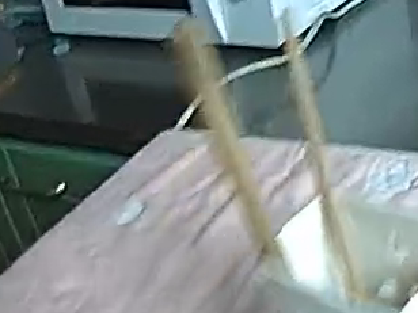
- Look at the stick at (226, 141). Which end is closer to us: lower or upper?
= Upper
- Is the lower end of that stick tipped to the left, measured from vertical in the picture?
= No
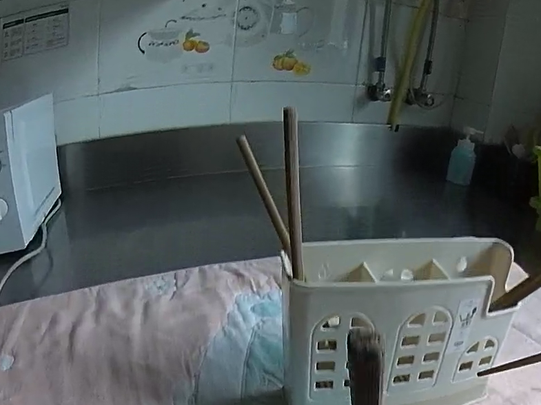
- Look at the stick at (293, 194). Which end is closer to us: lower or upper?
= Upper
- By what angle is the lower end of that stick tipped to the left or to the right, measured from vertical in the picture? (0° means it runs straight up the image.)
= 2 deg right
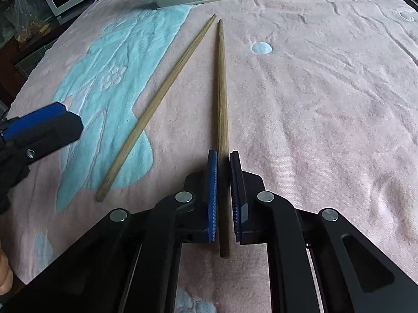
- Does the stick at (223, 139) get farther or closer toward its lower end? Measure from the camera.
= Closer
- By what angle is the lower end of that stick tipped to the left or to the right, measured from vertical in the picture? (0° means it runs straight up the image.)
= 1 deg right
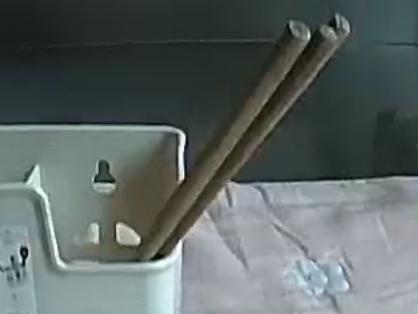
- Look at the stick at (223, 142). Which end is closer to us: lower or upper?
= Upper
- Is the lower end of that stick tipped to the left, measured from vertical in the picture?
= Yes
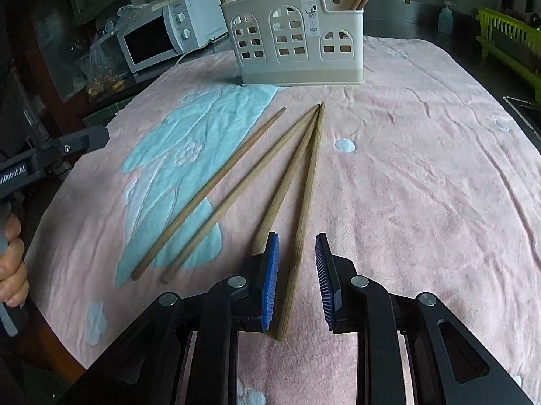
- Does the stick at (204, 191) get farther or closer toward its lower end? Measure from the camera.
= Closer
